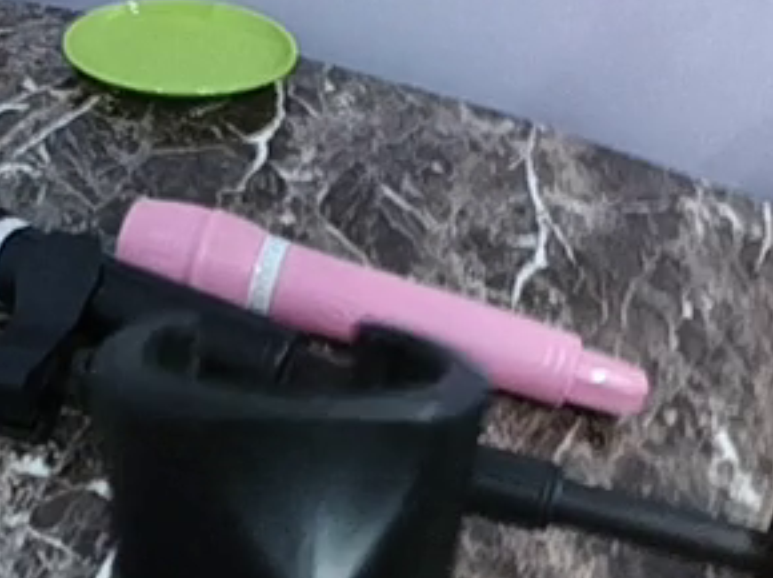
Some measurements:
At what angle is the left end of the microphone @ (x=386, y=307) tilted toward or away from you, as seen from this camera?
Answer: 5 degrees toward me.
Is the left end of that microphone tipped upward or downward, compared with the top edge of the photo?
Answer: Upward.
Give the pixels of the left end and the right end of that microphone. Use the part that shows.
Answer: (x=122, y=227) and (x=646, y=397)
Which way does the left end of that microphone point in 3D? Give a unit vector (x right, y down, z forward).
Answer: x=-0.95, y=-0.30, z=-0.07
